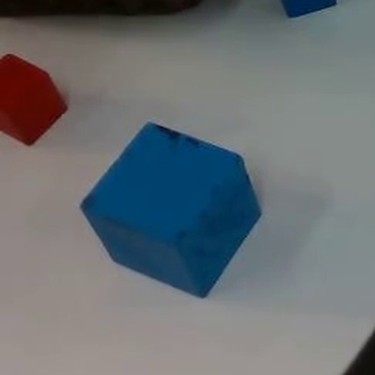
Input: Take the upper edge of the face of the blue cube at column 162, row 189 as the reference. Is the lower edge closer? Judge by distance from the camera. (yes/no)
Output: Yes.
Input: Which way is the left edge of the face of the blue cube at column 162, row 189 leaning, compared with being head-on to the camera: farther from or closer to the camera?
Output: Farther from the camera.
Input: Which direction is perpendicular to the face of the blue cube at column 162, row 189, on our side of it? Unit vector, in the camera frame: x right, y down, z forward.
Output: [-0.24, -0.55, -0.80]
